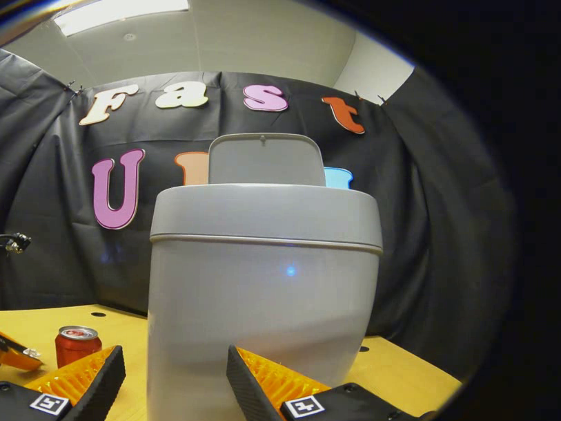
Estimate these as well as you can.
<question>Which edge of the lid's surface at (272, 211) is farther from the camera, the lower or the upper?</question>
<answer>The upper edge.</answer>
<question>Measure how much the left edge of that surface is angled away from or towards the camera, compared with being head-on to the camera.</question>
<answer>Towards the camera by 6°.</answer>
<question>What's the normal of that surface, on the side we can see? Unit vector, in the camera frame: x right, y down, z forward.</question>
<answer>[0.14, -0.24, -0.96]</answer>
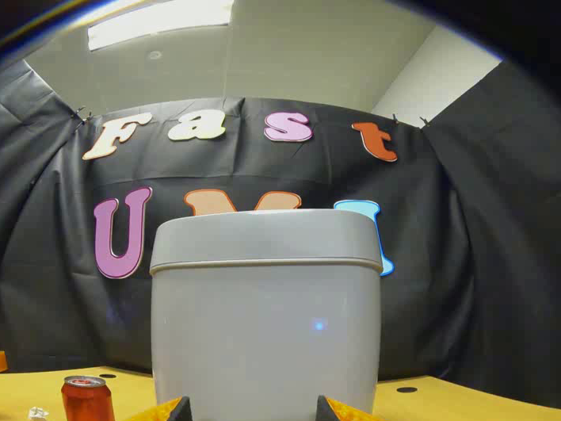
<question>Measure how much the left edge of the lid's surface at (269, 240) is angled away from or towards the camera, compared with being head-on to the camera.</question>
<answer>Away from the camera by 2°.</answer>
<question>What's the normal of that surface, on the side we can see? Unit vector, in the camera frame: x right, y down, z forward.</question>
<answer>[0.01, -0.46, -0.89]</answer>
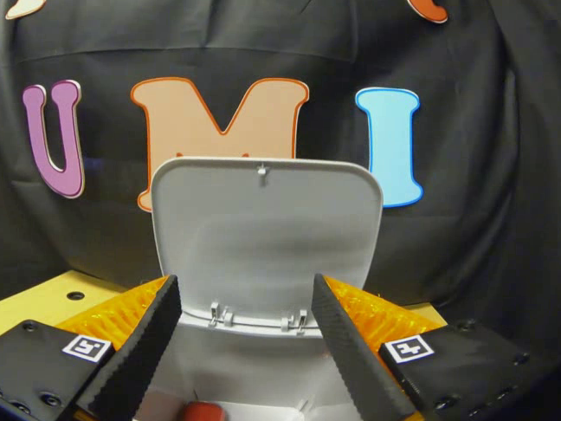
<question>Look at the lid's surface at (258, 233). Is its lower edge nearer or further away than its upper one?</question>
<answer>Further away.</answer>
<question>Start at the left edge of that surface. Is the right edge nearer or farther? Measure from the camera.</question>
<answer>Nearer.</answer>
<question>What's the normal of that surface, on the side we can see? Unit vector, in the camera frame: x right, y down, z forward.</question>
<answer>[-0.10, 0.41, -0.91]</answer>
